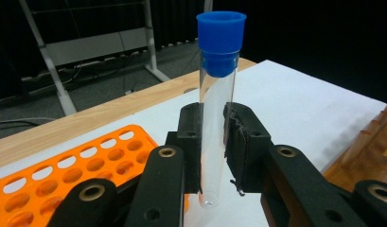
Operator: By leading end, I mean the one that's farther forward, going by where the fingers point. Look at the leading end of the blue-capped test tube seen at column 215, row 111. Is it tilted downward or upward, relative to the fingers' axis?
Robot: down
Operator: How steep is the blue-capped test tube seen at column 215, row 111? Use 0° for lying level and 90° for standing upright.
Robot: 87 deg
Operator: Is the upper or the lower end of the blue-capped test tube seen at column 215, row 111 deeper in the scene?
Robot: lower
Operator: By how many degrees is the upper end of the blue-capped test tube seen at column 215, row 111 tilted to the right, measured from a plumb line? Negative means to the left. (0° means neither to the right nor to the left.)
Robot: -1
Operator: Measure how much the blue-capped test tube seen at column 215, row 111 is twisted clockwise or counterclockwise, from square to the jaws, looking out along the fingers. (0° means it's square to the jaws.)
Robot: 0 deg
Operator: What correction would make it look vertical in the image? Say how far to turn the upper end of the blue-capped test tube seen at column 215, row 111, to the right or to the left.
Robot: turn it left by 4 deg
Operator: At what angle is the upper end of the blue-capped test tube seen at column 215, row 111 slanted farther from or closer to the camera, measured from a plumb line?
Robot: farther by 3 deg
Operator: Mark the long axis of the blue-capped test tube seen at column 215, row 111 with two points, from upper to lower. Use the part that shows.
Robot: column 222, row 12 and column 208, row 208
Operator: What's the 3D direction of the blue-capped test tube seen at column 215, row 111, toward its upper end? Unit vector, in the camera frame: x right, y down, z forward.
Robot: (0.00, -0.83, -0.56)
